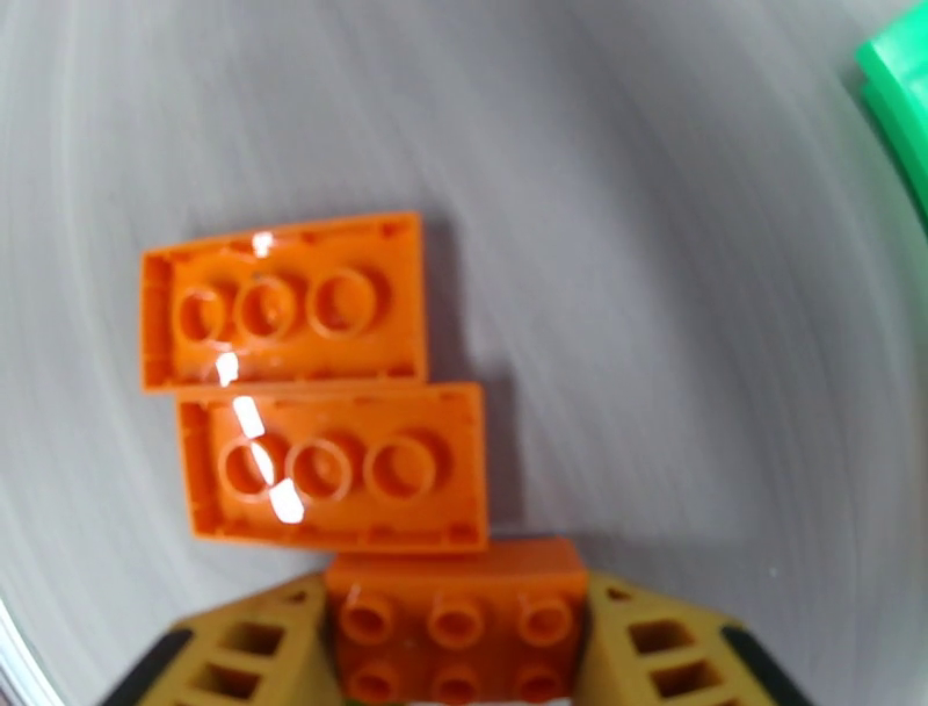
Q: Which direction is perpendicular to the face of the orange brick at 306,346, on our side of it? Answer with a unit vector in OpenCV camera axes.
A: [-0.03, 0.00, -1.00]
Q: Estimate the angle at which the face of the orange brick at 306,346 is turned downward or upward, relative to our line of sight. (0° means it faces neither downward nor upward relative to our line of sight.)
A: up by 1 degree
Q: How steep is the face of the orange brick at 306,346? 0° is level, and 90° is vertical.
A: 1 degree
